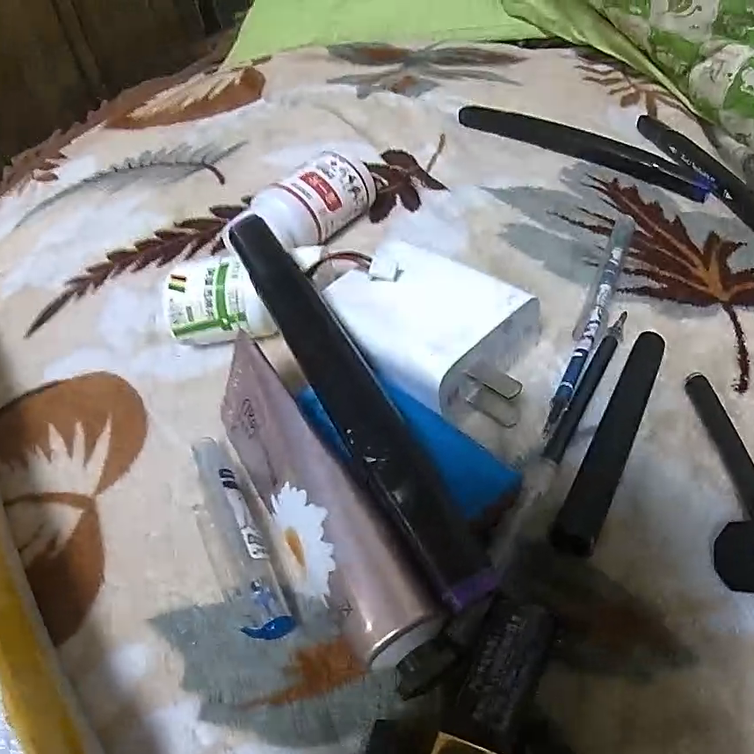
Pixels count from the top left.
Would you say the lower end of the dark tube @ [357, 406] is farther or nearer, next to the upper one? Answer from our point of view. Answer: nearer
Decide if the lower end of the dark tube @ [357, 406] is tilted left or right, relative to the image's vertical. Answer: right
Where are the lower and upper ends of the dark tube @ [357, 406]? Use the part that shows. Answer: [476, 601] and [240, 215]
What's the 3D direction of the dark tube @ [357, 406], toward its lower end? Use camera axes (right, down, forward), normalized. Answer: [0.45, 0.70, -0.55]
